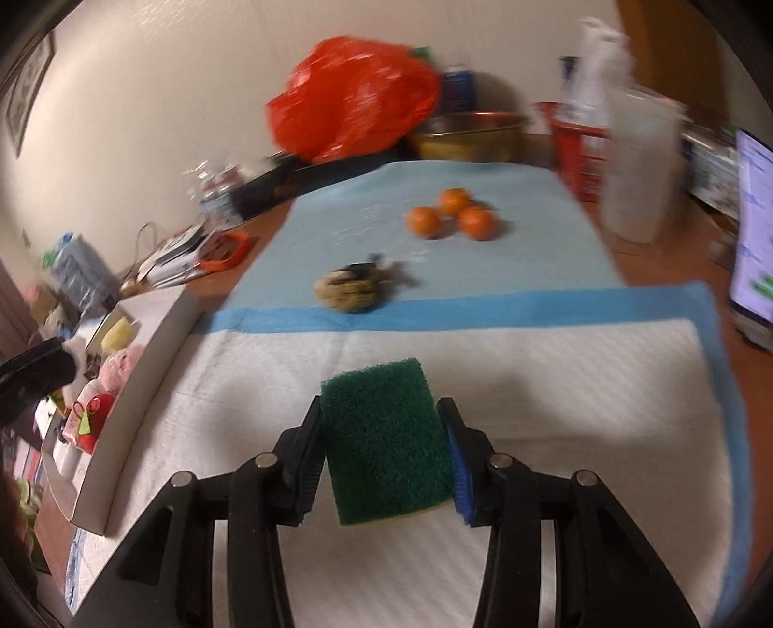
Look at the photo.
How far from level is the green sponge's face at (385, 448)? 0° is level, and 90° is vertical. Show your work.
Normal (right, down, forward): x=-0.14, y=-0.63, z=-0.76
Up: x=-0.24, y=-0.68, z=-0.69
Result: 8°
